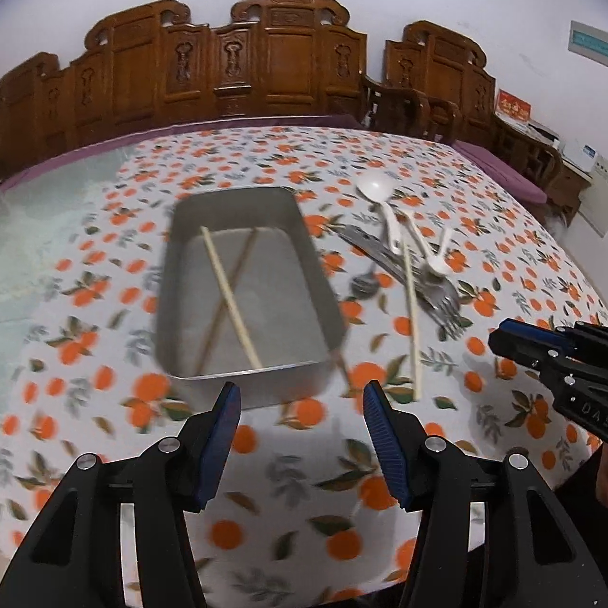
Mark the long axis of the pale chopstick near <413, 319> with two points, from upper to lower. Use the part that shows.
<404, 238> and <417, 401>
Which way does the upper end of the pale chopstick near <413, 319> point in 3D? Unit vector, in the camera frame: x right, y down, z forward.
x=0.15, y=-0.78, z=0.61
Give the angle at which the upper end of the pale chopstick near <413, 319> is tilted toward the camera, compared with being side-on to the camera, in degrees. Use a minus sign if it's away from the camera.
-38
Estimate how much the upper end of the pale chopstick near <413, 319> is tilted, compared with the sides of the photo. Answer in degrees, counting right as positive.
-5
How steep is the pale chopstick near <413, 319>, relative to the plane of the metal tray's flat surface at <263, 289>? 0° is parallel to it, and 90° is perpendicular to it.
3°.
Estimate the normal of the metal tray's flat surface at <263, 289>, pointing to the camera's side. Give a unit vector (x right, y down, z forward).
x=0.09, y=-0.64, z=-0.76
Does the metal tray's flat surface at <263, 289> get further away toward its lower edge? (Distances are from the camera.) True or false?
False.
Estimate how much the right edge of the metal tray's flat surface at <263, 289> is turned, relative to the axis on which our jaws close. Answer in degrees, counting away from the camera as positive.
4
